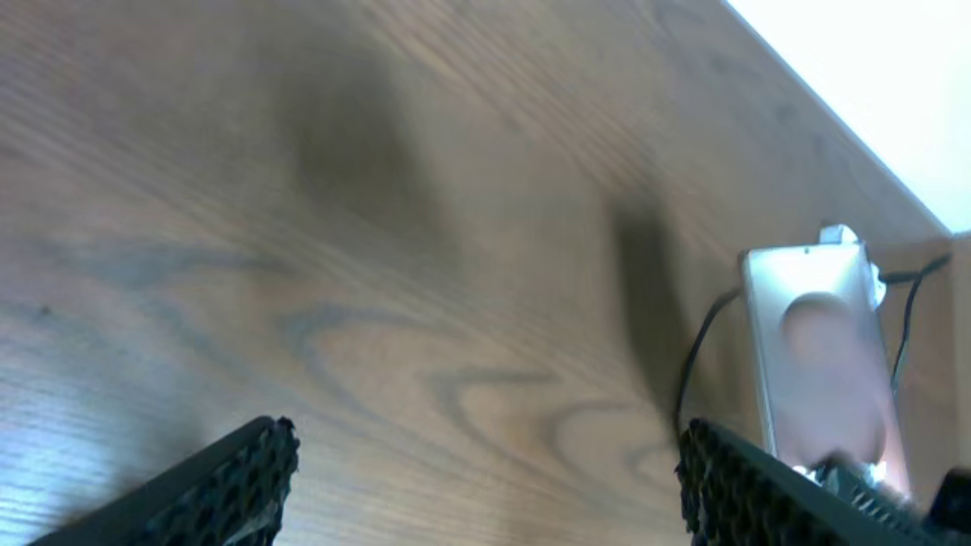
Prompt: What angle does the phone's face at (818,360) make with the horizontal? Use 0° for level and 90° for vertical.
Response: 29°

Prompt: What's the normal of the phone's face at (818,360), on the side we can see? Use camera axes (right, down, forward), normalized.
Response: [0.03, -0.17, -0.99]

